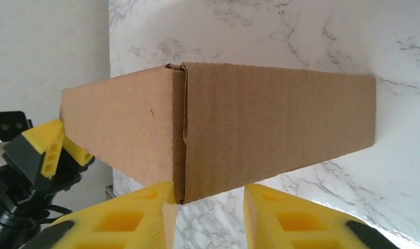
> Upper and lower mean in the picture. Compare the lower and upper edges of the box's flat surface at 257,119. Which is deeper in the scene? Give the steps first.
Normal (right, down, forward): (0.60, 0.14, -0.78)
Result: lower
